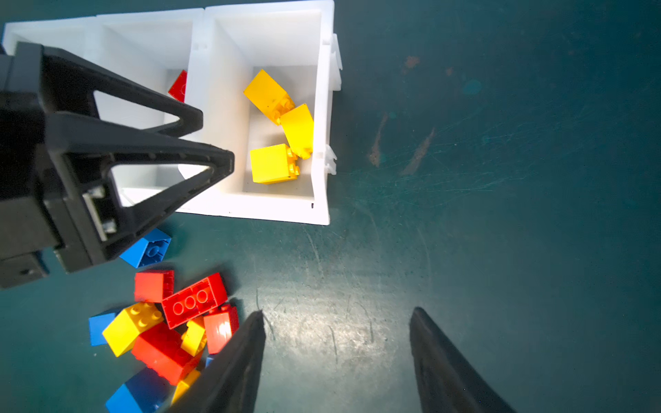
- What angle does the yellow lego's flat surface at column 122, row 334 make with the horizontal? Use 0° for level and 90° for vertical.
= 2°
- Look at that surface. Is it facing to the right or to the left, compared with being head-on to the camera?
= Left
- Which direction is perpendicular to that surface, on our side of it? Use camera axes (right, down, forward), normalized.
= (-0.12, -0.01, -0.99)
